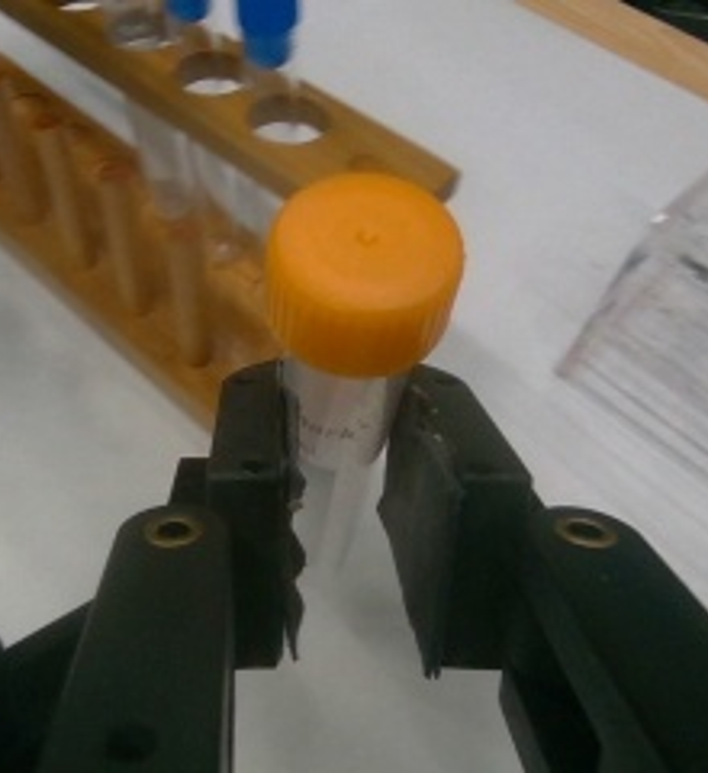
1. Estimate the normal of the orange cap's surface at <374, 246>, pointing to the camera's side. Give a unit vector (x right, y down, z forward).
[0.09, -0.48, -0.87]
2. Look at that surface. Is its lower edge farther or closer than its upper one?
closer
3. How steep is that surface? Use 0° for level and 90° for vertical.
7°
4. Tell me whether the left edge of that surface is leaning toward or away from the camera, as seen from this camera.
toward
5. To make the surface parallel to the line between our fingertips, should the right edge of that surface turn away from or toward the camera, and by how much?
turn it away from the camera by 1°
